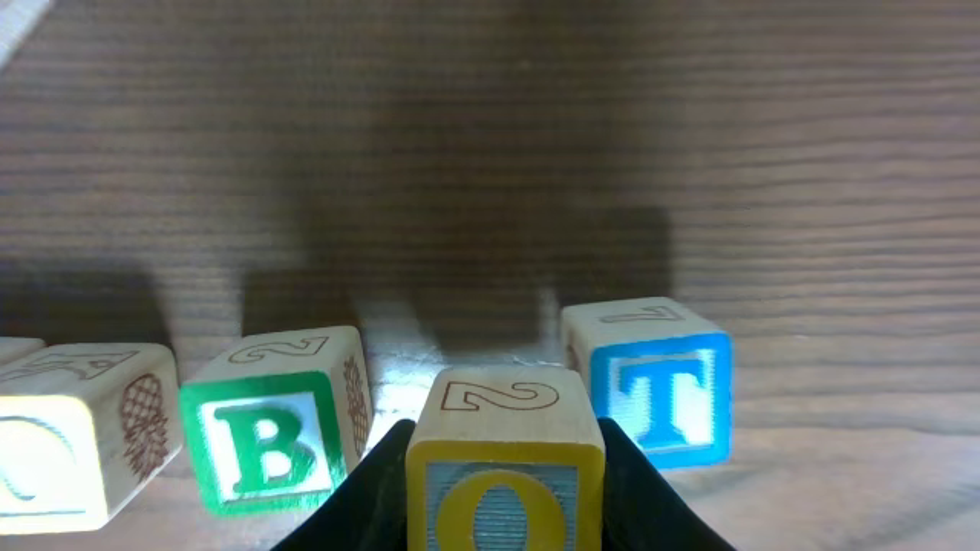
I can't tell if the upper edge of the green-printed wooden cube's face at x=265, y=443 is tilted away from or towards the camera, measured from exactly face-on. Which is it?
Towards.
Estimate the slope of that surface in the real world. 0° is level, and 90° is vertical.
2°.
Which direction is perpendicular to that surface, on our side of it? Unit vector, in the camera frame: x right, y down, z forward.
x=0.08, y=0.16, z=-0.98
